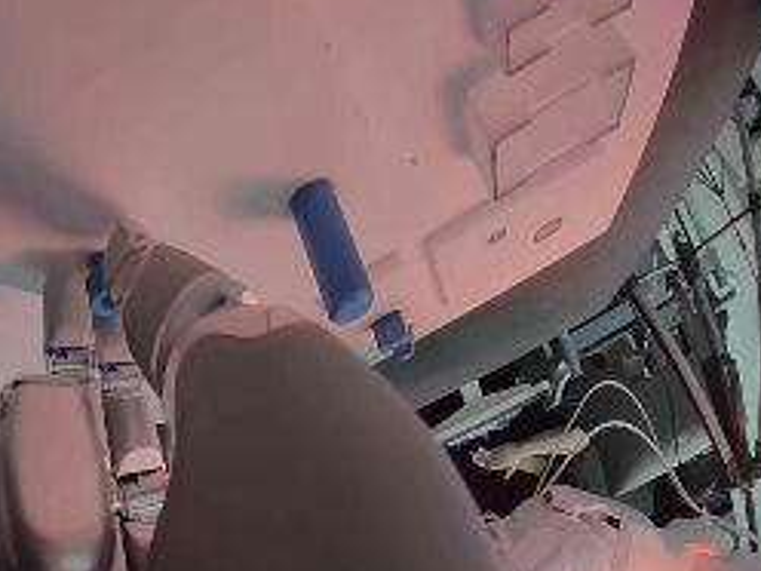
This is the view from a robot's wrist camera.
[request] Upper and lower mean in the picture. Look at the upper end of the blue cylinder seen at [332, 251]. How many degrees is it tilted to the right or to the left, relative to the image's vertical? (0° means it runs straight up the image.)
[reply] 21° to the left
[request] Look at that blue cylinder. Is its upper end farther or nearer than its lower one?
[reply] farther
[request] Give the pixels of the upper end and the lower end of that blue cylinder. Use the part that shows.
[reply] [306, 185] and [357, 318]
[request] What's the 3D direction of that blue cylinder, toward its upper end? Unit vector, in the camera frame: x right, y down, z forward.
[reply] [-0.40, -0.81, 0.43]
